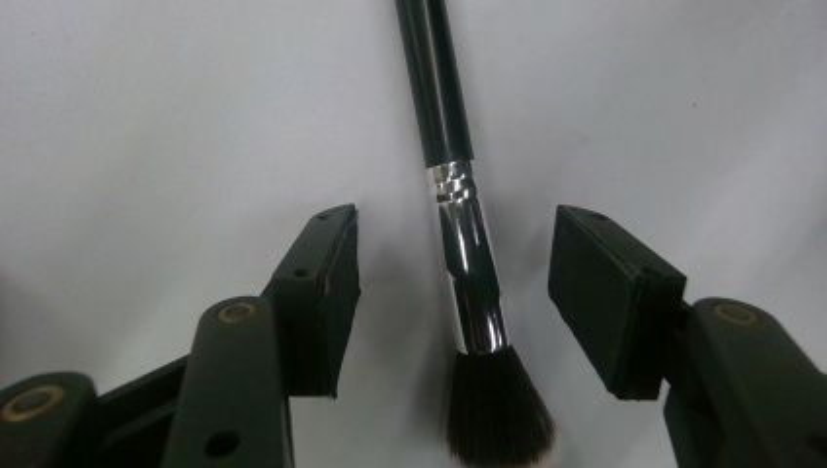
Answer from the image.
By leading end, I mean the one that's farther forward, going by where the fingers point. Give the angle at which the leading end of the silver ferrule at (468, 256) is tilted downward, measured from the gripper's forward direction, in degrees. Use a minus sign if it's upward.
-72

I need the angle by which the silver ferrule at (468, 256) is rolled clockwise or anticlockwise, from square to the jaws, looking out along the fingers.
12 deg anticlockwise

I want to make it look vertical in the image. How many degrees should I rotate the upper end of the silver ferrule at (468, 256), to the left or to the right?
turn it 12 deg right

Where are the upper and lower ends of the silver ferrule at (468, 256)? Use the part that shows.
(449, 163) and (488, 353)

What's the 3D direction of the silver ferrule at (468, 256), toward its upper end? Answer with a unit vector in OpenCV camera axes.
(-0.20, -0.98, 0.01)

